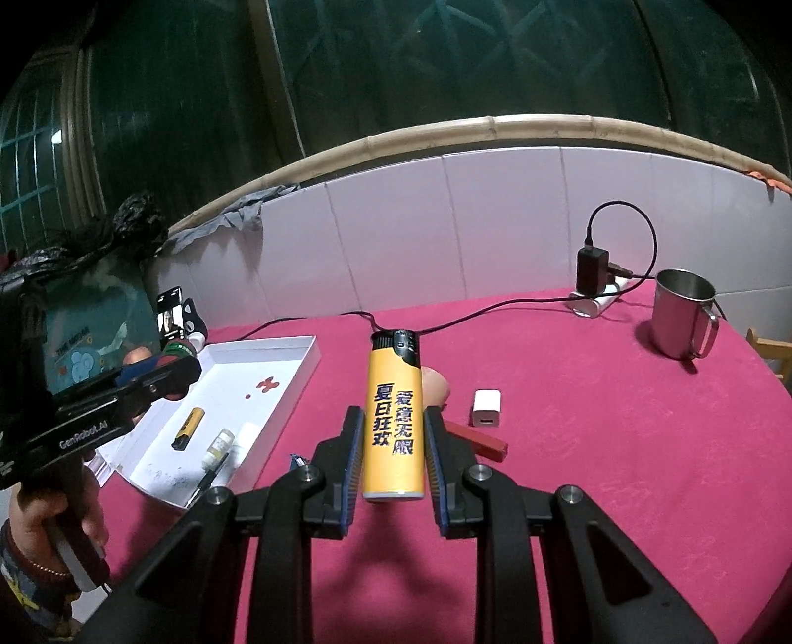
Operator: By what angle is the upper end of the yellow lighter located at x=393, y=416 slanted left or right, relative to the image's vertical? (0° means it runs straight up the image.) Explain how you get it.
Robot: Ends: upper x=395, y=330; lower x=391, y=501
Result: right by 1°
